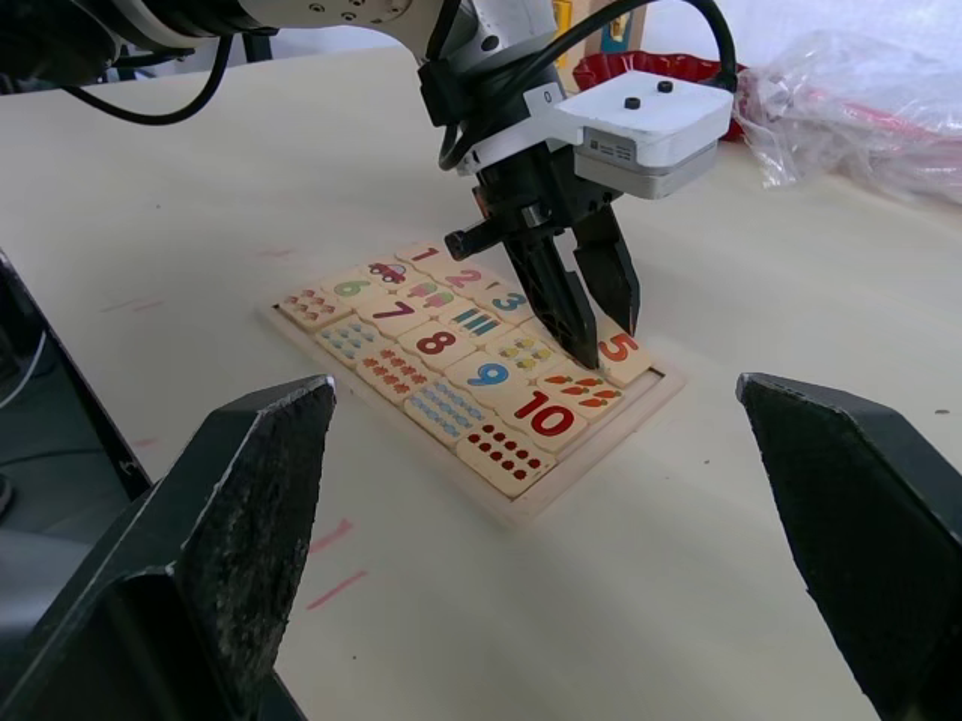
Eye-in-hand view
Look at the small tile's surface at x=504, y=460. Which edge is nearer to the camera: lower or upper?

lower

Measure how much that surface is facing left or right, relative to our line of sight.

3 degrees right

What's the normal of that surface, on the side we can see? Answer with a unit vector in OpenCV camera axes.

x=0.01, y=-0.75, z=-0.67

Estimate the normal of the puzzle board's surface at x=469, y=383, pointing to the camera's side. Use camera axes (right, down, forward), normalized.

x=0.02, y=-0.77, z=-0.64

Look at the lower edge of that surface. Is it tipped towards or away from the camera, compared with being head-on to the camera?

towards

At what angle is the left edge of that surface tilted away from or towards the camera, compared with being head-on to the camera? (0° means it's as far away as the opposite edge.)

1 degree towards

